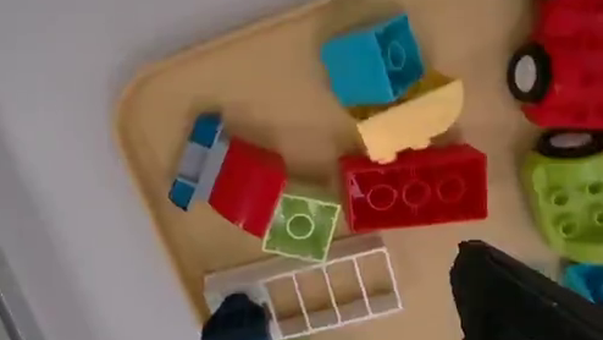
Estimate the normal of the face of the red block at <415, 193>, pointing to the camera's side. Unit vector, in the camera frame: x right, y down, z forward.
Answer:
(0.11, 0.32, -0.94)
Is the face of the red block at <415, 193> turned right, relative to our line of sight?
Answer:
Yes.
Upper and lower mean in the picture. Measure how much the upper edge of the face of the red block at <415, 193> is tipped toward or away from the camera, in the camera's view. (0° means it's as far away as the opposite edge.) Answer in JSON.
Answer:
{"direction": "toward", "degrees": 22}
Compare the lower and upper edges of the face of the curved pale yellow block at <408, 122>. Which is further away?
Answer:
Lower.
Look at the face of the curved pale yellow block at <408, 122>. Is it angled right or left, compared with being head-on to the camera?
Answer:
Right.
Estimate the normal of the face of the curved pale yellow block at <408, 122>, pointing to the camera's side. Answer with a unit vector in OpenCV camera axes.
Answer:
(0.13, 0.36, -0.93)
